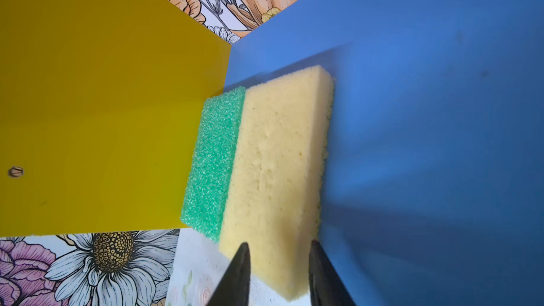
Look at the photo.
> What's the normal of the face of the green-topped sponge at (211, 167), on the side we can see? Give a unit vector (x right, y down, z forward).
[-0.69, -0.19, -0.70]
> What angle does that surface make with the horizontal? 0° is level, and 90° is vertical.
1 degree
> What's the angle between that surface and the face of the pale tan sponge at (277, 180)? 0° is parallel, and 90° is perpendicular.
1 degree
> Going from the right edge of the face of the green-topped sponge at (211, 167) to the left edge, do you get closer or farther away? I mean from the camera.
farther away
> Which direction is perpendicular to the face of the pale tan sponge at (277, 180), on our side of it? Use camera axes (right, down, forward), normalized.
[-0.71, -0.18, -0.68]
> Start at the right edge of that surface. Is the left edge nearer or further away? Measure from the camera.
further away
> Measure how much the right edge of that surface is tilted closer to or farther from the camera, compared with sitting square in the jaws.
44 degrees closer
